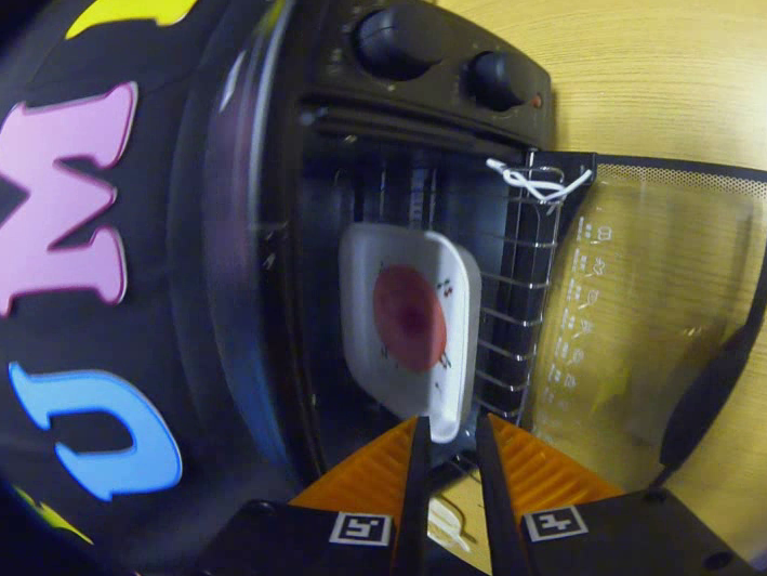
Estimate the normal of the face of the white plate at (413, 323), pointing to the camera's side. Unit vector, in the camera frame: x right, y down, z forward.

[-0.79, 0.15, -0.59]

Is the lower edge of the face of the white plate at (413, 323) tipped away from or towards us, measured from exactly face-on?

Away

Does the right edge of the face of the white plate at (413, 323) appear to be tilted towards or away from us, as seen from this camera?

Towards

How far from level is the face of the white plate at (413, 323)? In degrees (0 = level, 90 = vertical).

2 degrees

